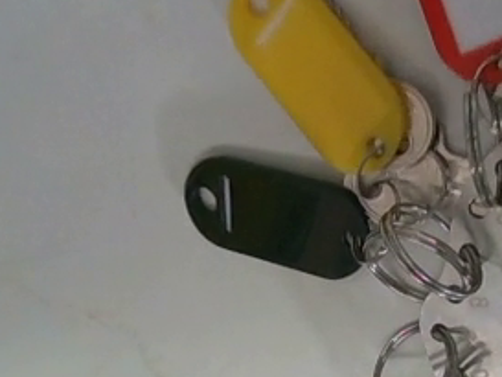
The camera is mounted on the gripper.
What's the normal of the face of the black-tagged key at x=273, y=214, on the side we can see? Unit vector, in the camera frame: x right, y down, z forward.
(-0.61, 0.24, -0.76)
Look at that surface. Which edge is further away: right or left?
left
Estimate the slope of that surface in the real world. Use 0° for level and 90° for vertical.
4°
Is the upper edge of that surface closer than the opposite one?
yep
